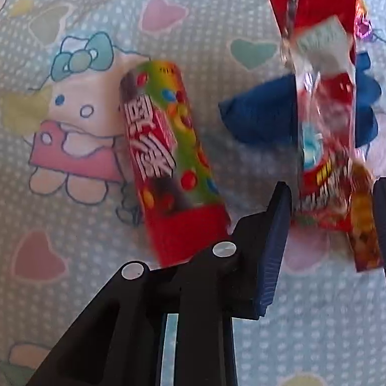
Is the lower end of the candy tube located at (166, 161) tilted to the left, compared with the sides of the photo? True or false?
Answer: false
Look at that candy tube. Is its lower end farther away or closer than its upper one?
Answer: closer
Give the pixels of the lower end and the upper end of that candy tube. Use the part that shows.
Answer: (196, 259) and (148, 60)
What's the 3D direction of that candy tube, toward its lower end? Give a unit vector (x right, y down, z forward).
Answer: [0.27, 0.91, -0.31]
